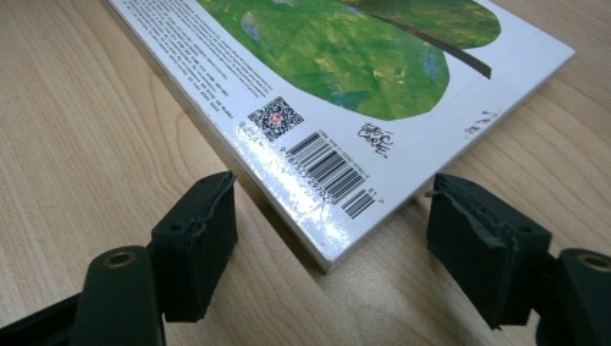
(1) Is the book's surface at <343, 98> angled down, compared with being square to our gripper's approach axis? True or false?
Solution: false
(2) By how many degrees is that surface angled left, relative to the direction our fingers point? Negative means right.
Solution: 1
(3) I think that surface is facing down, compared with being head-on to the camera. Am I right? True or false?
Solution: false
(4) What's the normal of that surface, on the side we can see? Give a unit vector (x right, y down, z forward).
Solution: (0.00, -0.43, -0.90)
